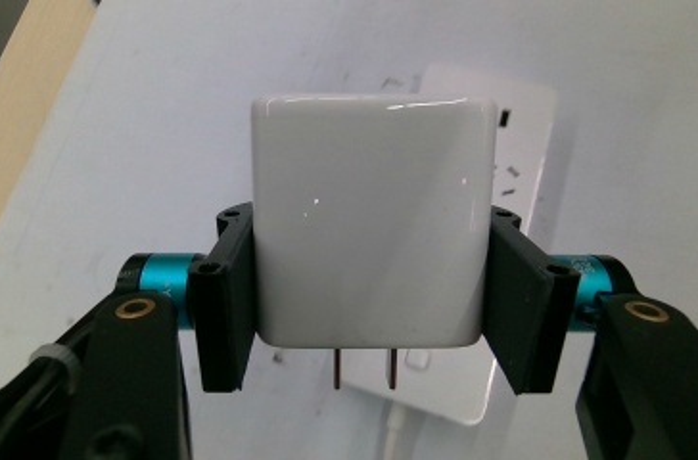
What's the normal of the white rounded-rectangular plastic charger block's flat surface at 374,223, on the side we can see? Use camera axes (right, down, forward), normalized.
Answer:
x=0.03, y=0.14, z=-0.99
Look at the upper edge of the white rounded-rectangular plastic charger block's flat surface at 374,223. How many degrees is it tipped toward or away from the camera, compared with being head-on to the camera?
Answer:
toward the camera by 7 degrees
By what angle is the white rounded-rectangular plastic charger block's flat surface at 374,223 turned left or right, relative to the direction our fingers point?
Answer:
left by 2 degrees
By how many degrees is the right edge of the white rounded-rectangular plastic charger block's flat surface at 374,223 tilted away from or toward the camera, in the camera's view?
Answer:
away from the camera by 5 degrees
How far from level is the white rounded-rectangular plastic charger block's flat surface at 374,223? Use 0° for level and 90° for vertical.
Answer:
21 degrees
